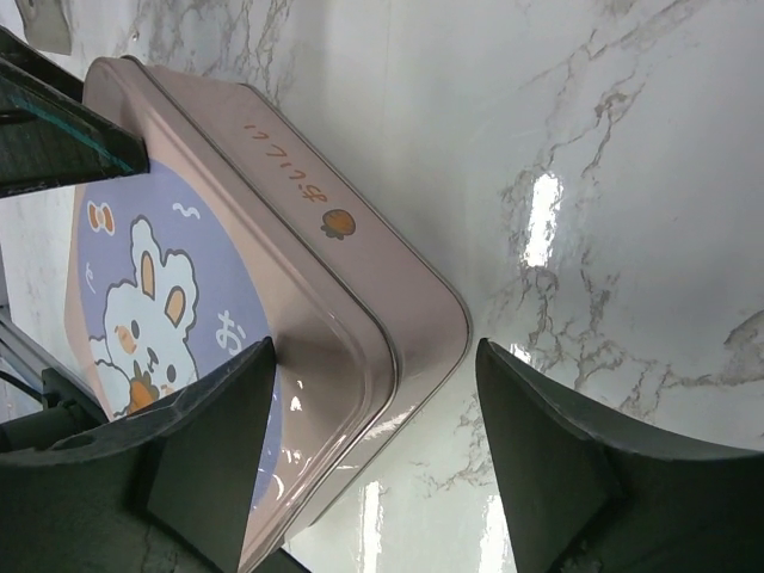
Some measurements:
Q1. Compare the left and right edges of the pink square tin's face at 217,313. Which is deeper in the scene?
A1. left

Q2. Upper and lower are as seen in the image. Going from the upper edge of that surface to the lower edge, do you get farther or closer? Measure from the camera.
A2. farther

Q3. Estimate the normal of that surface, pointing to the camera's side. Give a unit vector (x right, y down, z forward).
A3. x=-0.61, y=0.18, z=-0.77

